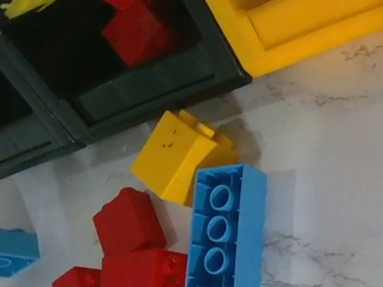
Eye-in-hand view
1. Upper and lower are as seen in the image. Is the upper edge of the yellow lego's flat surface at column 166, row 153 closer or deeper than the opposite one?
Deeper.
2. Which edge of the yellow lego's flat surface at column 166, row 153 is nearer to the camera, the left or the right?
The right edge.
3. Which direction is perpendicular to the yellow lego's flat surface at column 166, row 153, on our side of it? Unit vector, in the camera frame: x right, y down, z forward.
x=-0.68, y=-0.32, z=-0.67
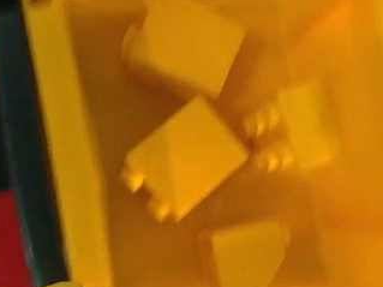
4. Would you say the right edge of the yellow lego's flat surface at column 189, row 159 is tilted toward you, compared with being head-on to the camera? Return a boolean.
False
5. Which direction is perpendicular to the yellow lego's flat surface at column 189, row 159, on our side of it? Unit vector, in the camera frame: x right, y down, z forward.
x=0.17, y=-0.07, z=-0.98
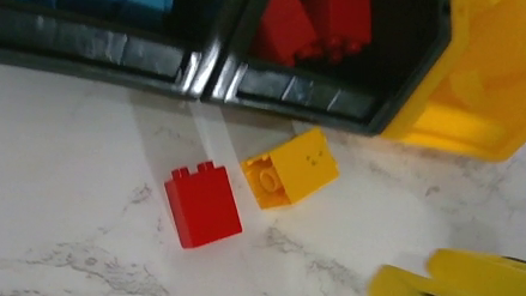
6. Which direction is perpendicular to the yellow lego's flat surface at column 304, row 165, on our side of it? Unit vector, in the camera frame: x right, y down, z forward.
x=0.54, y=-0.20, z=-0.82
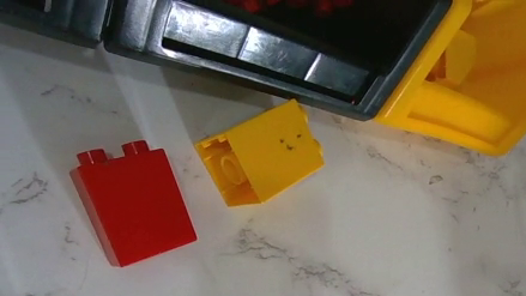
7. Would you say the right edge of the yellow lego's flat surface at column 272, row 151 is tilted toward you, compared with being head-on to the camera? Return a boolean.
False
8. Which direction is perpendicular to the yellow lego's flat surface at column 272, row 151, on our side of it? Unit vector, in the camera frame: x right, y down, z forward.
x=0.49, y=-0.16, z=-0.86
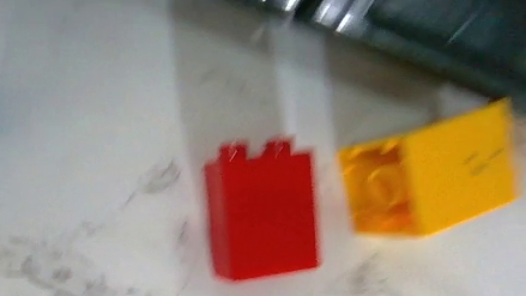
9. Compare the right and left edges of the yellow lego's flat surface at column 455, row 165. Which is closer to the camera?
The left edge.
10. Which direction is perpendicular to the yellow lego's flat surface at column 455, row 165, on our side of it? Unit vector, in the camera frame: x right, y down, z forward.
x=0.45, y=-0.12, z=-0.88
